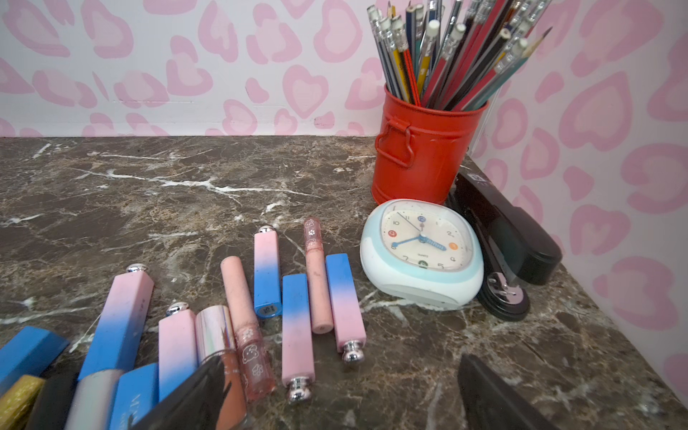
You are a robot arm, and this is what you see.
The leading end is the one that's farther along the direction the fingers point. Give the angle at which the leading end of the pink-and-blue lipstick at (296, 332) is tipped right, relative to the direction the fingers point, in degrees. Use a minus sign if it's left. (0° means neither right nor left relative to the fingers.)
-10
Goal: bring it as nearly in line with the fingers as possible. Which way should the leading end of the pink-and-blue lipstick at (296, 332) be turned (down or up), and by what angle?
Turn it 18° down
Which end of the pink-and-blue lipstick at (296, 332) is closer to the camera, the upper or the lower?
The lower end
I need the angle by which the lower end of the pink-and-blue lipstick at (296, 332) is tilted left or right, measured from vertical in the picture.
1° right
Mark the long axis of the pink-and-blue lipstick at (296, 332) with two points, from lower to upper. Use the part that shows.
(298, 402) and (295, 274)
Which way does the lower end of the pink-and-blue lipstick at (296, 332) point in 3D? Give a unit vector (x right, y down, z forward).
[0.16, 0.70, -0.70]
